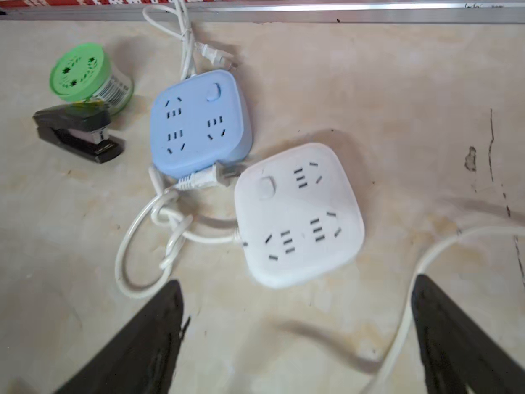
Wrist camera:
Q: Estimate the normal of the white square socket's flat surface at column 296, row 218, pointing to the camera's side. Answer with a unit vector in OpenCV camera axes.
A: [-0.29, -0.23, -0.93]
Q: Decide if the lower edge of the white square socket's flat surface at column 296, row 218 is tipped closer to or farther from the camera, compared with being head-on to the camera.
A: Closer to the camera.
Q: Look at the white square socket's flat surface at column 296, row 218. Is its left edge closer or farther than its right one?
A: Farther.
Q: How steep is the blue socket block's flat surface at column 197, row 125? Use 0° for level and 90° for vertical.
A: 1 deg.
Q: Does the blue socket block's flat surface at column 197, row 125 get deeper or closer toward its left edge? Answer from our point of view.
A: Deeper.
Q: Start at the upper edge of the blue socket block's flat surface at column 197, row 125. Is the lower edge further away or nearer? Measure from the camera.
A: Nearer.
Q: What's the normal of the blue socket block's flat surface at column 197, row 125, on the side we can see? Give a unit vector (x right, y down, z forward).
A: [-0.27, -0.21, -0.94]
